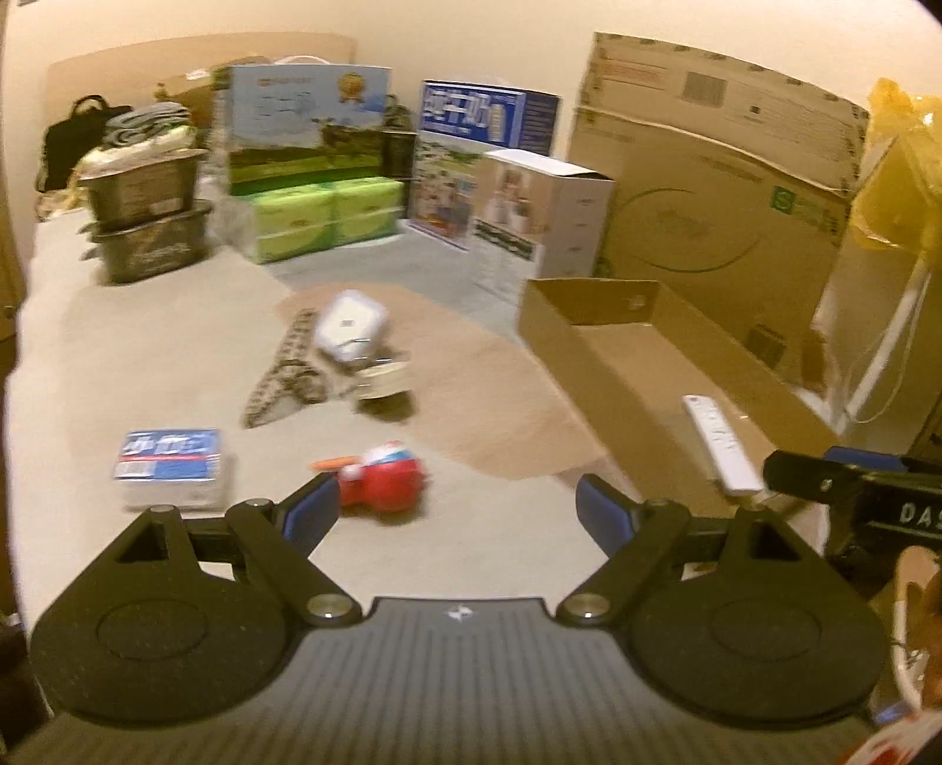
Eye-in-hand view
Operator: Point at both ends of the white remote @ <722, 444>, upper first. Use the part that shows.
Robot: <692, 390> and <750, 499>
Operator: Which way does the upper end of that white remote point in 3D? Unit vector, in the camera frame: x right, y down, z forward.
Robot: (0.05, -0.55, 0.83)
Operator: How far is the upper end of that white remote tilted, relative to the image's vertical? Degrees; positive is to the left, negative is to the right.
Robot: 28
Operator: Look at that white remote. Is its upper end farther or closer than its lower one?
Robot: farther
